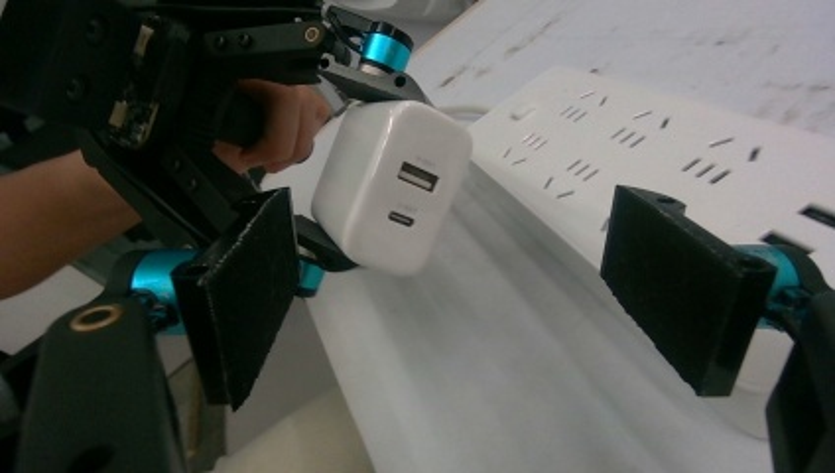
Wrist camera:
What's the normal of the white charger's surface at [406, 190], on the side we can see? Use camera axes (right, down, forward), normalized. x=0.28, y=0.22, z=-0.93
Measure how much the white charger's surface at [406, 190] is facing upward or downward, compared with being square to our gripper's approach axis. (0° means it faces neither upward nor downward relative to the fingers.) Up by 5°
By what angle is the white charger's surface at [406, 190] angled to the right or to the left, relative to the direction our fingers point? Right by 16°
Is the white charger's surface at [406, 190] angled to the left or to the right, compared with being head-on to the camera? Right
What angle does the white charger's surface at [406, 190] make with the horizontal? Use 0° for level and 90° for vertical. 76°
